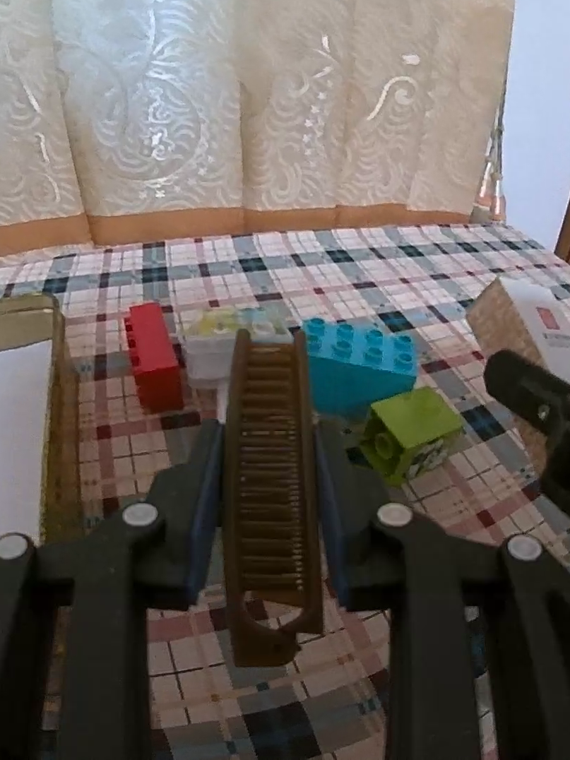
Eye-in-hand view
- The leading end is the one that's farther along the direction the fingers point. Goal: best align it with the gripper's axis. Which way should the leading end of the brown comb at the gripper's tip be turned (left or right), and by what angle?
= Turn it 1° right.
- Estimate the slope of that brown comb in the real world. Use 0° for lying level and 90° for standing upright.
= 13°.
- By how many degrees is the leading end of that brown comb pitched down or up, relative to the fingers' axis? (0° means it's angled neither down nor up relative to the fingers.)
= 33° up.
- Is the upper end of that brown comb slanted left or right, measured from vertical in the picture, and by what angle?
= 1° left.
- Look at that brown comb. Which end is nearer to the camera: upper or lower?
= Lower.
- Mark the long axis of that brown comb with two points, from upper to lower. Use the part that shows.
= <268, 330> and <273, 667>
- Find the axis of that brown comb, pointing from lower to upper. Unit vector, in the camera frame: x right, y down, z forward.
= [-0.04, -0.83, 0.56]
